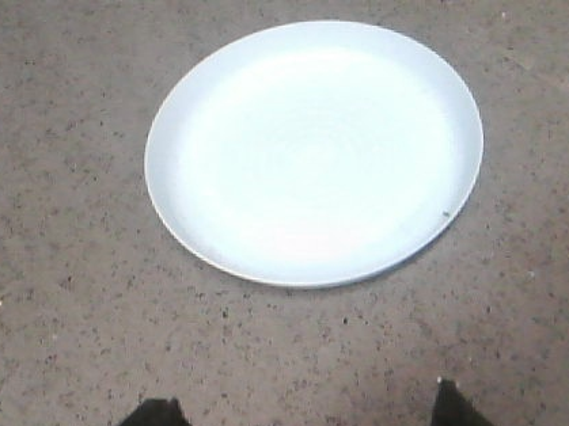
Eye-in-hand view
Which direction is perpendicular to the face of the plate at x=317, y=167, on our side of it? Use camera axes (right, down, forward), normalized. [-0.13, -0.57, -0.81]
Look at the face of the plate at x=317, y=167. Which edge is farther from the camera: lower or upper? Upper.
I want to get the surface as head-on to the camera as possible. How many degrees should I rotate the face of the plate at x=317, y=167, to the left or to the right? Turn it 7 degrees right.
